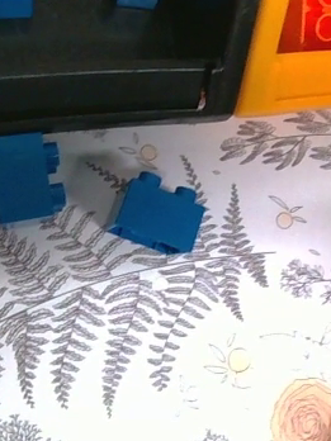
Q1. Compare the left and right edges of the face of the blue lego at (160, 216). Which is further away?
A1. right

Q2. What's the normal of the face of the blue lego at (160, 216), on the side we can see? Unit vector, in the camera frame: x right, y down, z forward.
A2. [0.27, -0.09, -0.96]

